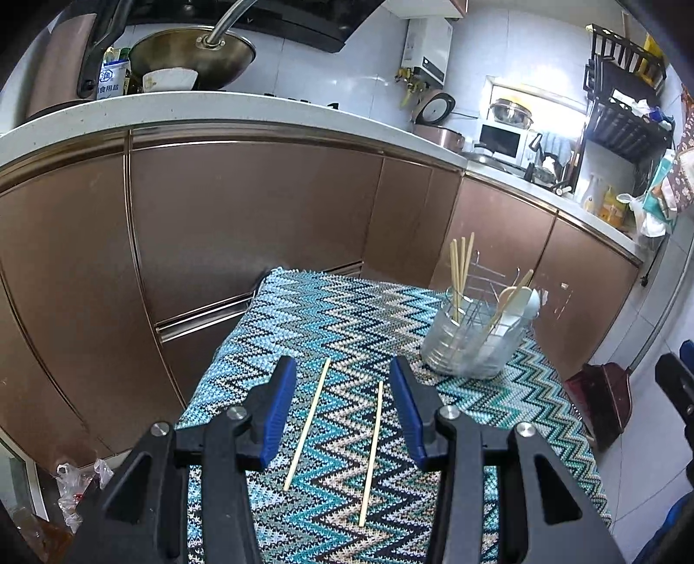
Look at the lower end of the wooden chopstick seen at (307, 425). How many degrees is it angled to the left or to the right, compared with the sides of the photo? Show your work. Ends: lower (285, 491); upper (329, 357)
Result: Left by 18 degrees
